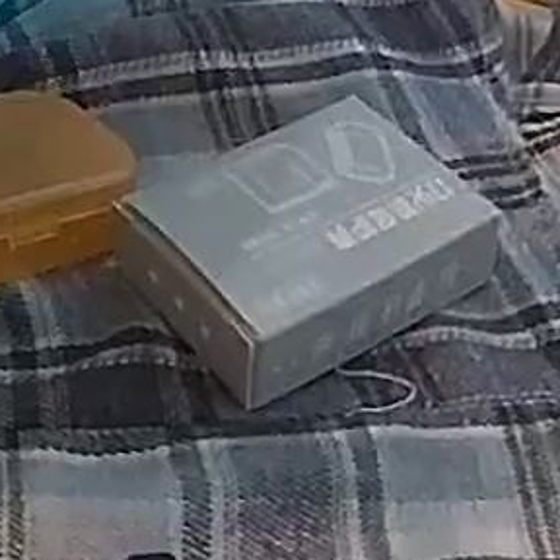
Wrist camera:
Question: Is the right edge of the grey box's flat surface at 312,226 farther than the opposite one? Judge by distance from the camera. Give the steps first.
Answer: Normal (right, down, forward): [0.11, -0.73, -0.68]
Result: Yes

